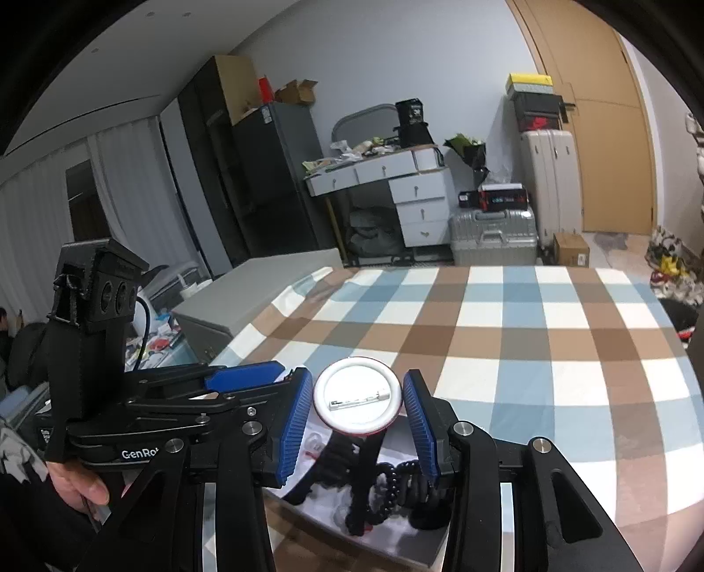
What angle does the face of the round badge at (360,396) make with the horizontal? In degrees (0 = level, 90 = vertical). 28°
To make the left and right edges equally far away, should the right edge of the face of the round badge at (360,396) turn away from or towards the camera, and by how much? Turn it 1° away from the camera
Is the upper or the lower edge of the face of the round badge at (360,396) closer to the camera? Lower
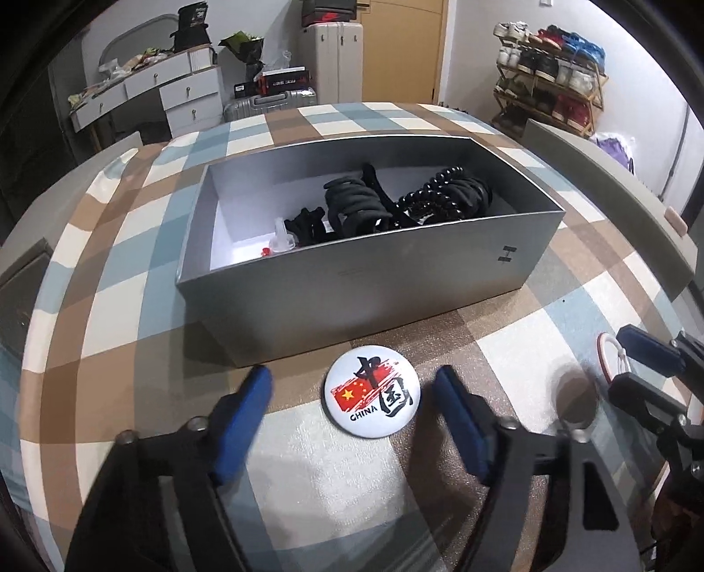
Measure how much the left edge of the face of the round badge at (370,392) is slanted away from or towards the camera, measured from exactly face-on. 6° towards
